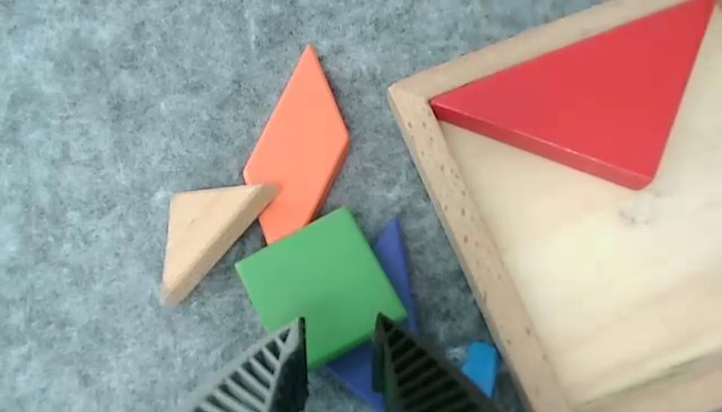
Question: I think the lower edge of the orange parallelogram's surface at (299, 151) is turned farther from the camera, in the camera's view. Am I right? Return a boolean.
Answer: False

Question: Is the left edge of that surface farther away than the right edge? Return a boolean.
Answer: True

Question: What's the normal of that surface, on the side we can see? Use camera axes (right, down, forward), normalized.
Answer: x=-0.10, y=-0.34, z=-0.93

